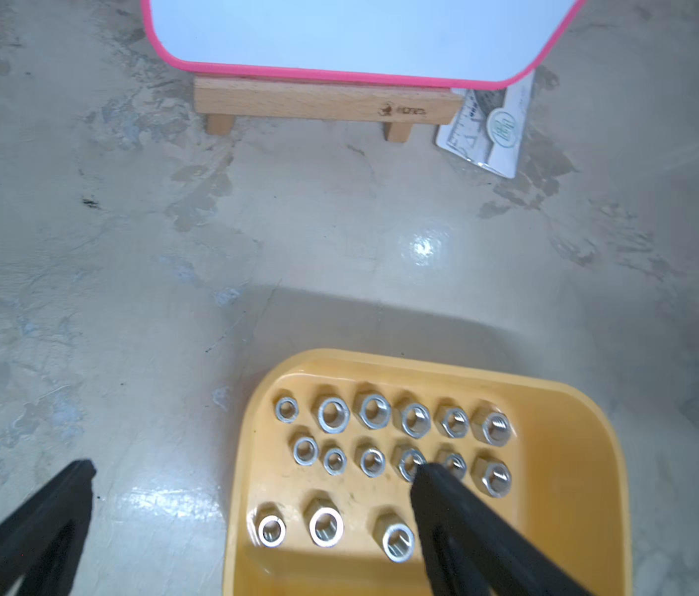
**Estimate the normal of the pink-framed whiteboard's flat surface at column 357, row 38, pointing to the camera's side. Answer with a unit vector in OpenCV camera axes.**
(0.26, 0.87, -0.43)

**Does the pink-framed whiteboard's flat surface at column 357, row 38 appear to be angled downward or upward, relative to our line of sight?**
down

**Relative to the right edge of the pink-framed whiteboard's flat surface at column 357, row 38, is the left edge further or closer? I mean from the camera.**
closer

